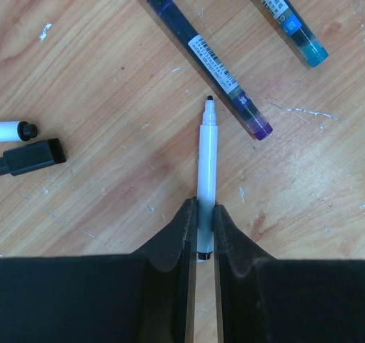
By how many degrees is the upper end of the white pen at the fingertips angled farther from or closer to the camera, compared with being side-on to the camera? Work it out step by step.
Ends: upper (209,96); lower (204,260)
Axis, lower to upper (right, down, forward): (0.03, -1.00, -0.05)
Result: Closer by 4°.

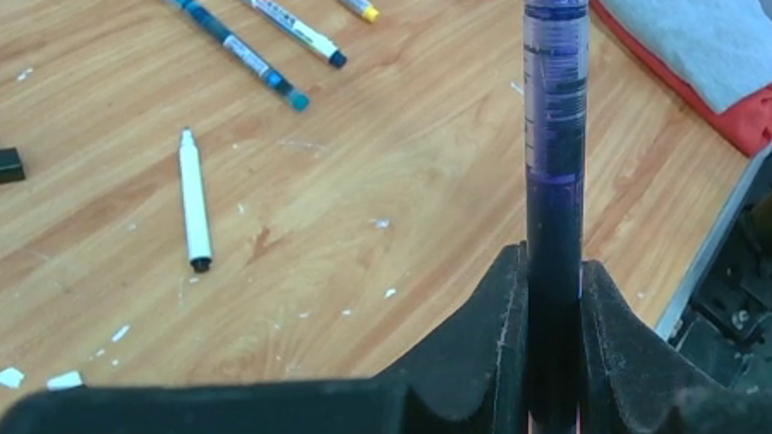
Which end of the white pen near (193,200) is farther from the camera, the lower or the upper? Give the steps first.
Ends: upper (186,129); lower (201,272)
Axis, lower to upper (right, down, forward): (-0.22, -0.85, 0.47)
Result: Upper.

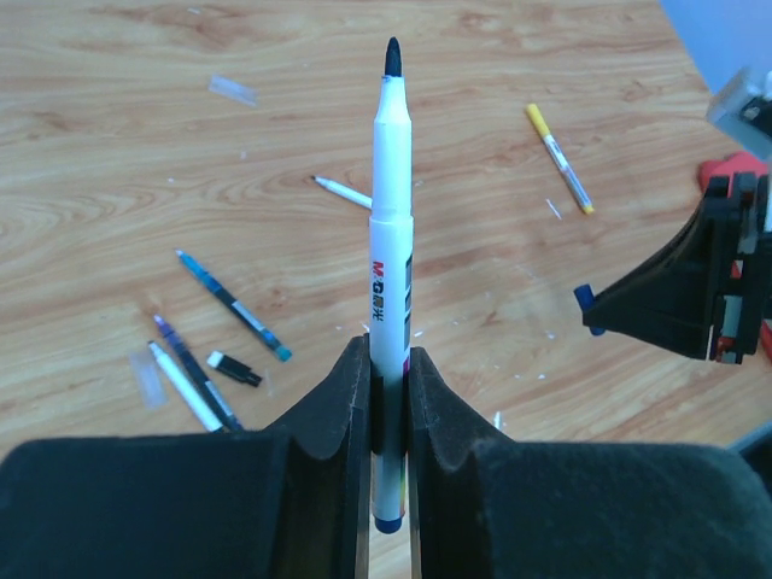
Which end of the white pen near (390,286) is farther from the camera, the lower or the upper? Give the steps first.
Ends: upper (392,37); lower (389,532)
Axis, lower to upper (right, down, forward): (0.00, -0.94, -0.34)
Result: Lower.

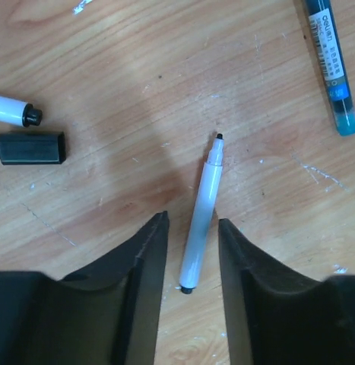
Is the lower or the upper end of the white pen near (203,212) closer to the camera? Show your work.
Ends: lower (185,293); upper (220,134)
Axis, upper to lower (right, down, forward): (-0.18, 0.96, 0.23)
Result: Upper.

